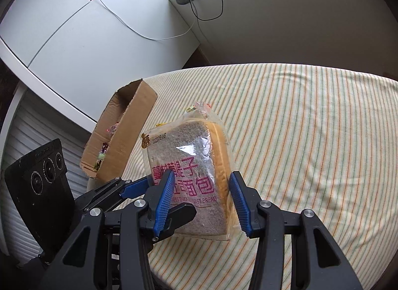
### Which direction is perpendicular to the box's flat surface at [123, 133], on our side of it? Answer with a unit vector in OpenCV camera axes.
(0.89, 0.14, -0.44)

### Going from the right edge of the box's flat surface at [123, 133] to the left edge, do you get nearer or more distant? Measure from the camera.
nearer

